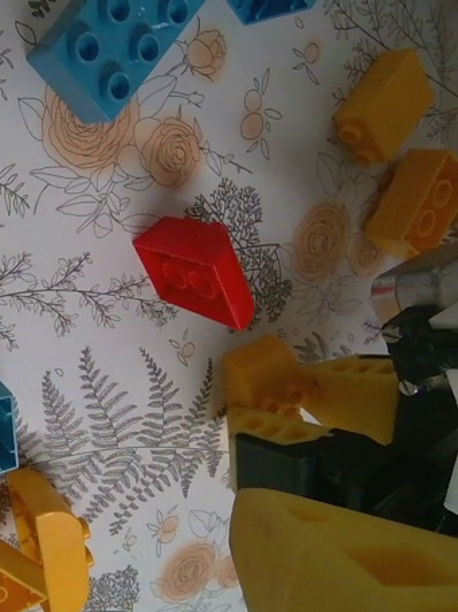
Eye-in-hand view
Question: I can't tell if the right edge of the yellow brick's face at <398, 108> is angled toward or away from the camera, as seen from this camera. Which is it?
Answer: Away.

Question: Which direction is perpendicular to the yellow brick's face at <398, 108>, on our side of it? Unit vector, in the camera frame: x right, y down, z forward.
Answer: (0.68, 0.25, -0.69)

